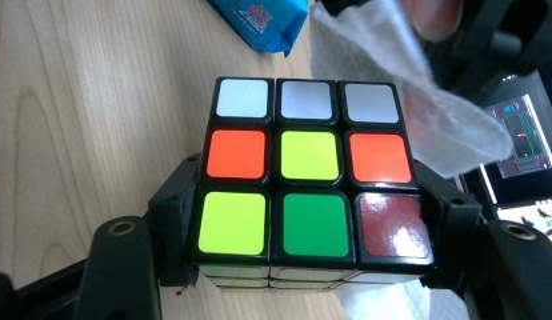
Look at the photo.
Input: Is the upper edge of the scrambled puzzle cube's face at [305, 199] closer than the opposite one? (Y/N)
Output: N
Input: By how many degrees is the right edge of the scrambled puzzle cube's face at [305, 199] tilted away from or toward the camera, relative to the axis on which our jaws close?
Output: 2° toward the camera.
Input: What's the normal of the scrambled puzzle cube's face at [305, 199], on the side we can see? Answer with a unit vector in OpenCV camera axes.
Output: x=0.00, y=-0.50, z=-0.86
